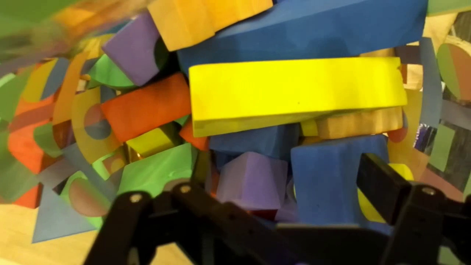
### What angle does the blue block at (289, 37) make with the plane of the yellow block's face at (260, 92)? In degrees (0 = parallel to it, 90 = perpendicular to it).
14 degrees

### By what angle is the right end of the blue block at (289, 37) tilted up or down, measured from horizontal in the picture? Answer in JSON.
{"direction": "up", "degrees": 7}

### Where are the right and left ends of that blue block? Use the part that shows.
(425, 20) and (176, 50)

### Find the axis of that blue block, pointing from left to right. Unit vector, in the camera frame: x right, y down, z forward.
(0.99, -0.08, -0.12)

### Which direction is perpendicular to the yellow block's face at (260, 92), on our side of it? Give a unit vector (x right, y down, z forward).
(0.11, -0.05, -0.99)

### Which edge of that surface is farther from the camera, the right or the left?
right

